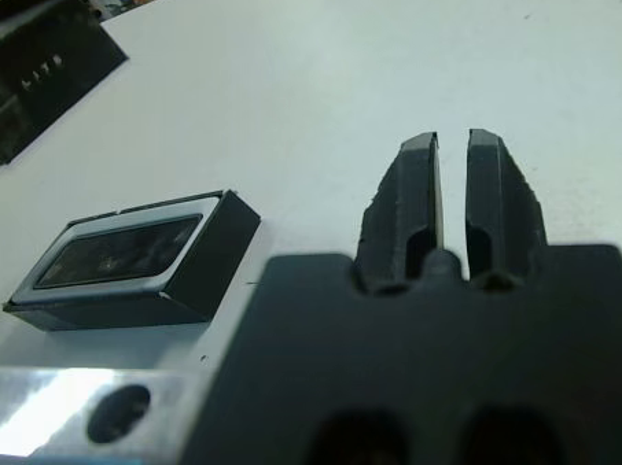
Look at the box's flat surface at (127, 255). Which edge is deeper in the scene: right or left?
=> The left edge.
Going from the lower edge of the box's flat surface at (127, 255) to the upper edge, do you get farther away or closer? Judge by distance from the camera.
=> Farther away.
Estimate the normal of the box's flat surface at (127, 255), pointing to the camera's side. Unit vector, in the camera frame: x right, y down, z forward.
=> (-0.55, -0.57, -0.61)
